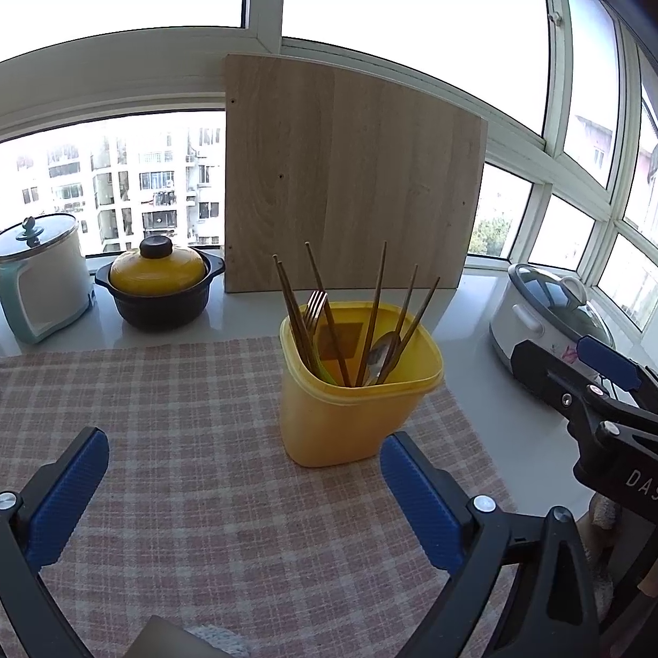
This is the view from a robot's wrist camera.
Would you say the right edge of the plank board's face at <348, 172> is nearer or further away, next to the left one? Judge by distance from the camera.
Further away.
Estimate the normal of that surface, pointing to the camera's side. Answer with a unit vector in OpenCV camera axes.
(0.37, 0.52, -0.77)
